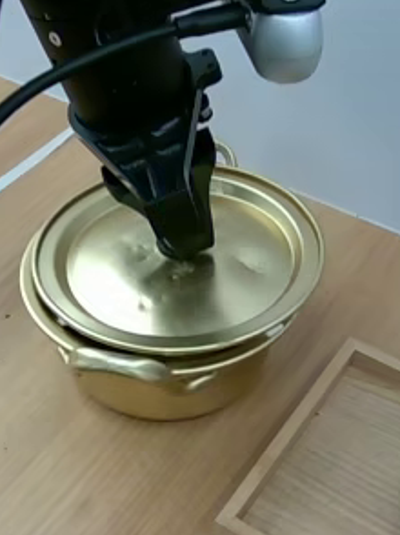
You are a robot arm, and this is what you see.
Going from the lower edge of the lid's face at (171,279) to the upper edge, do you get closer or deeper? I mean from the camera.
Deeper.
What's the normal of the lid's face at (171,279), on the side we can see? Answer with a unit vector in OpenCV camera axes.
[0.02, -0.78, -0.62]
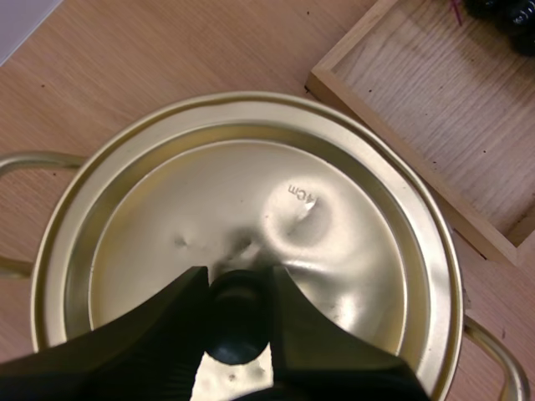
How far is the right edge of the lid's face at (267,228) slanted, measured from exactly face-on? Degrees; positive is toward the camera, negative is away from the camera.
3
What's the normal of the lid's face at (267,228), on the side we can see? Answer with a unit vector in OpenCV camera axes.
[-0.05, 0.01, -1.00]
